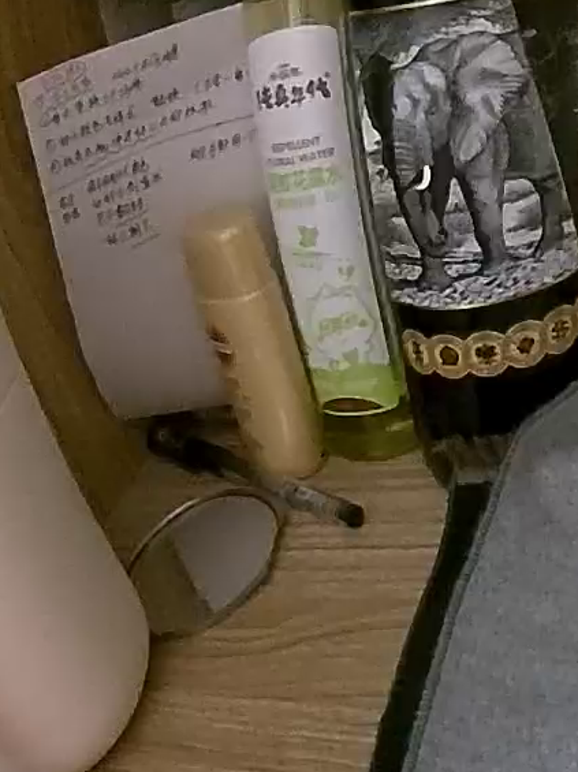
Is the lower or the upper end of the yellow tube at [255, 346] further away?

lower

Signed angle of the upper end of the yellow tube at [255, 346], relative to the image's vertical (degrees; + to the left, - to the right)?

18

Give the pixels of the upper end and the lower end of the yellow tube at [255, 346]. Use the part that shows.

[218, 211] and [302, 478]

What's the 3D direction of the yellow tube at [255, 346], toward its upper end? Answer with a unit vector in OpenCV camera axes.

(-0.34, -0.84, -0.42)

